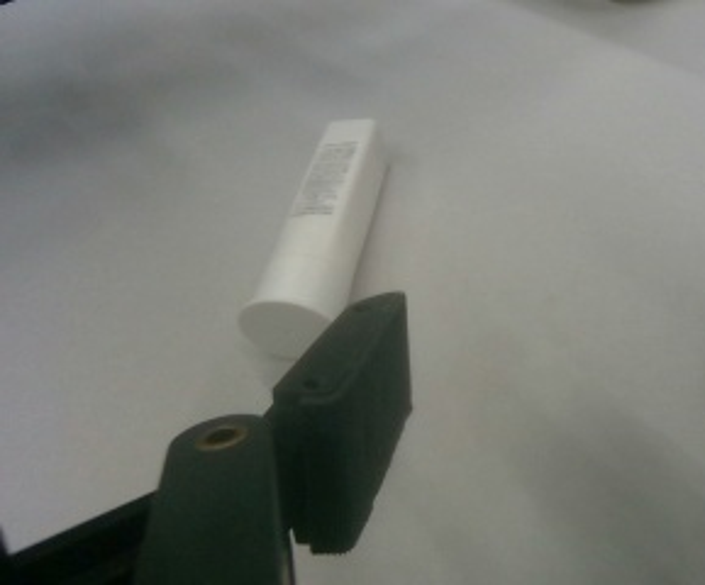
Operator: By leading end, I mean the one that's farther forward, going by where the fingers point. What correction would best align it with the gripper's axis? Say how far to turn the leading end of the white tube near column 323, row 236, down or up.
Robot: turn it 33° down
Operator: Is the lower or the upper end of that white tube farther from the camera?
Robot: upper
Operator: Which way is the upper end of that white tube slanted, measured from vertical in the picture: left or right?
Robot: right
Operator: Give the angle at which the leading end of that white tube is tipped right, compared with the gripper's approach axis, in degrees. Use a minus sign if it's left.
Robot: 1
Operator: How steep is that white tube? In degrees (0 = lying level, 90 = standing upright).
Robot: 3°
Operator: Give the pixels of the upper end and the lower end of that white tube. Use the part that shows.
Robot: column 365, row 117 and column 281, row 356
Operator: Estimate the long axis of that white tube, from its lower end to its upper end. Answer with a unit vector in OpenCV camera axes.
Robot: x=0.20, y=-0.77, z=0.60
